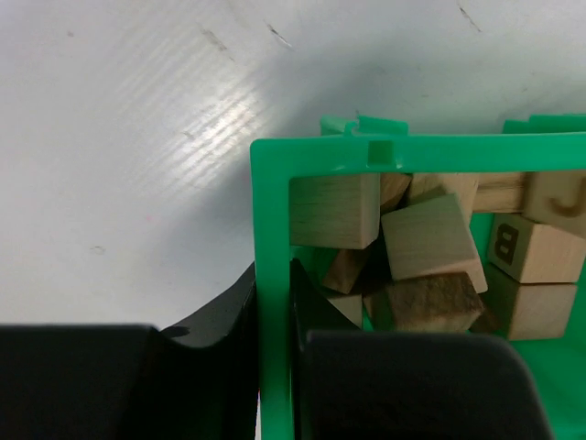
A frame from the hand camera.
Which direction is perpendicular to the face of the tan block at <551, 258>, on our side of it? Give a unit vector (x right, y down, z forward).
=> [-0.02, 0.31, -0.95]
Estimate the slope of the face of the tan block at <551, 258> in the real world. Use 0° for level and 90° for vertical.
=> 3 degrees.
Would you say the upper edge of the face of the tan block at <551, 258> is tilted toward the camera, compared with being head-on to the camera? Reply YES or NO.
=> YES
